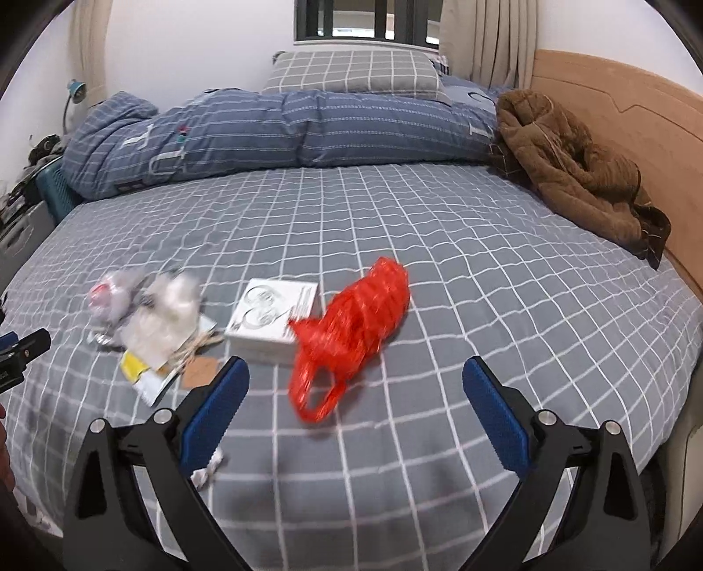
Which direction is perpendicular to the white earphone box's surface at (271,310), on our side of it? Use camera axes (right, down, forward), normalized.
(0.00, -0.73, -0.68)
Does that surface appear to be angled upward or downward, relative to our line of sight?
up
